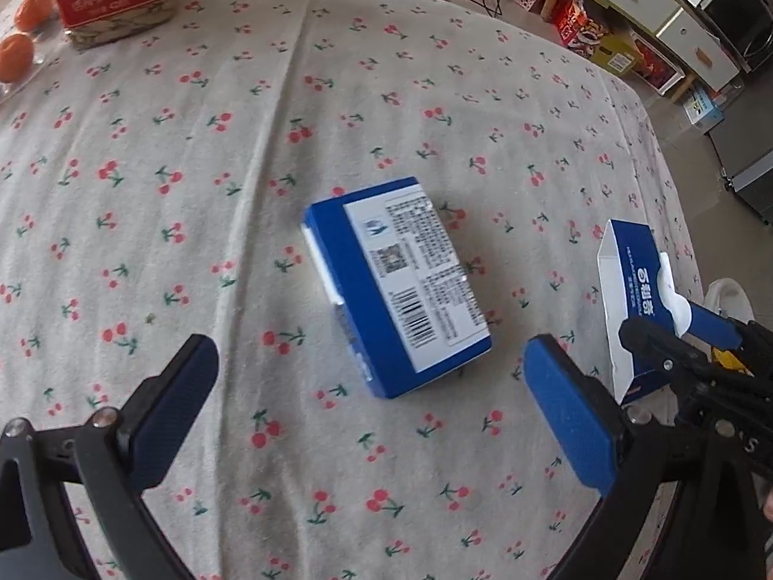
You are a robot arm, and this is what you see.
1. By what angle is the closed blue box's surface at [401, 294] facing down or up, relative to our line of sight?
Up by 13 deg.
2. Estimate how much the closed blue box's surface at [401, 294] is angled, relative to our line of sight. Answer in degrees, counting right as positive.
18
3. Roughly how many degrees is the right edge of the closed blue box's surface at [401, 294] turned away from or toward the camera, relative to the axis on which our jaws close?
Away from the camera by 12 deg.
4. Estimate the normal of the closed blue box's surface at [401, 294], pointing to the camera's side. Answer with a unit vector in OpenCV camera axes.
x=0.26, y=-0.22, z=-0.94
